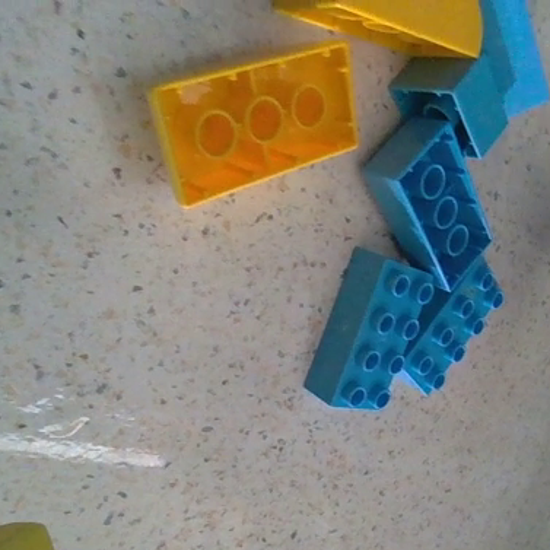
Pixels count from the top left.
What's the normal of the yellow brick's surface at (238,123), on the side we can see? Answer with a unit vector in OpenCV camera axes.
[0.55, 0.16, -0.82]
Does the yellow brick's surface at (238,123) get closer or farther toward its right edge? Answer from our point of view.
farther
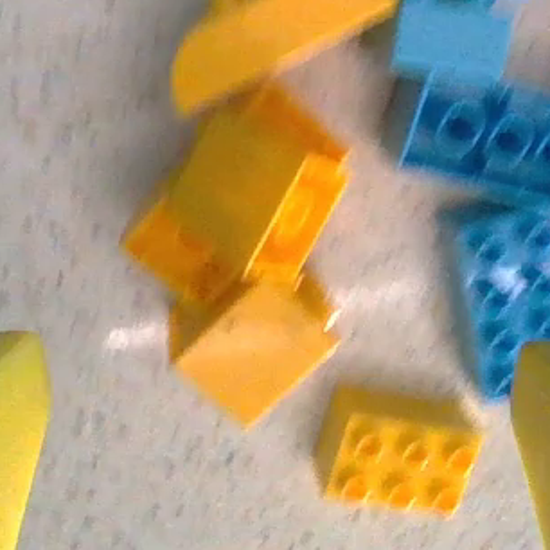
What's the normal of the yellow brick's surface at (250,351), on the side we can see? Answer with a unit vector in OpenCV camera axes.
[0.14, 0.42, -0.89]
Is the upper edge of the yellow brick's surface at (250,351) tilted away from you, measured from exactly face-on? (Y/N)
N
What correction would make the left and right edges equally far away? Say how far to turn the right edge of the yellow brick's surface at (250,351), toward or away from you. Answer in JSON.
{"turn": "toward", "degrees": 7}
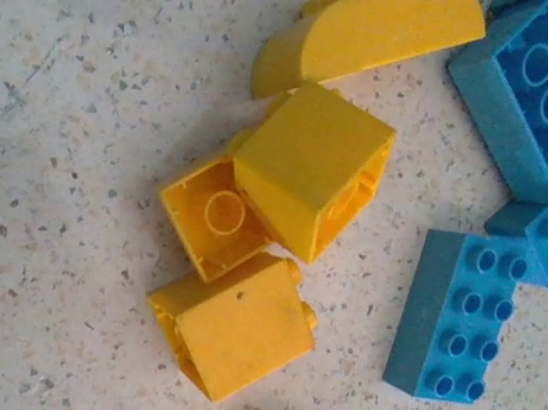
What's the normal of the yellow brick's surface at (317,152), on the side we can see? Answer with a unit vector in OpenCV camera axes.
[-0.01, -0.48, -0.88]
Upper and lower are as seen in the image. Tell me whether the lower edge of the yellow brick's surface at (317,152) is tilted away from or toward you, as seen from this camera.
toward
